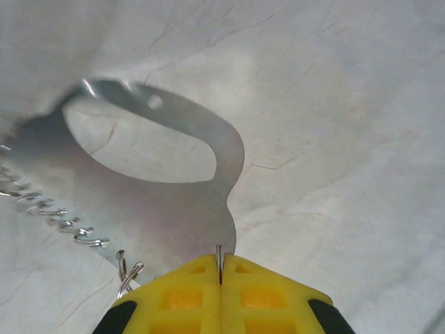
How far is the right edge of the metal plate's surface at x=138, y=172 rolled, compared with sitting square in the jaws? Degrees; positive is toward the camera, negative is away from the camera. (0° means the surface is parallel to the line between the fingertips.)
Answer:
-6
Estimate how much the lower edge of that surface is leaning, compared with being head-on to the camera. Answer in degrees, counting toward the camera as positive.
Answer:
2
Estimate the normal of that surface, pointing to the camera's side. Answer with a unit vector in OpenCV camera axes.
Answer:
x=0.12, y=-0.06, z=-0.99
